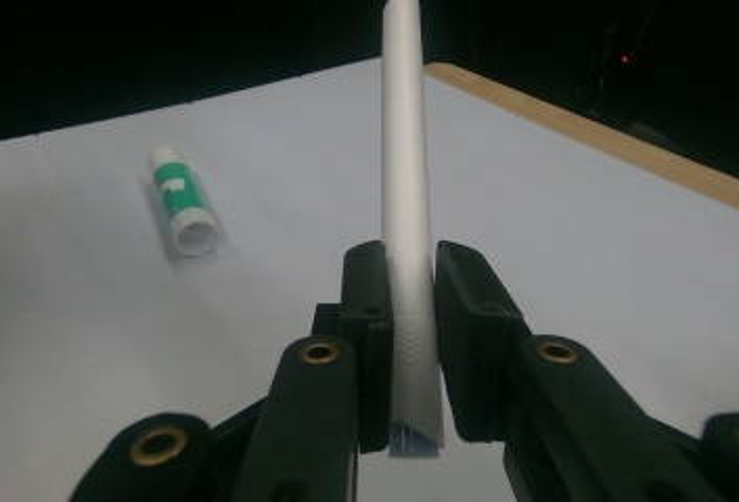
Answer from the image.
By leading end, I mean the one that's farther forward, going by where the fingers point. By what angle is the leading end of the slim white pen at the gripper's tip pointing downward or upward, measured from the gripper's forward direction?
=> up by 51°
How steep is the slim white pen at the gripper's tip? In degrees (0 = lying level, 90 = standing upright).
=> 29°
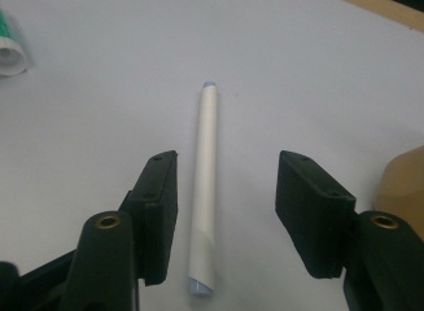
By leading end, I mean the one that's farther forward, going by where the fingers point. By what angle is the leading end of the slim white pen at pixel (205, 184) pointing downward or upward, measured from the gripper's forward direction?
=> up by 37°
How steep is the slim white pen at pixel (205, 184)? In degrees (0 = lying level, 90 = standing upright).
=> 1°
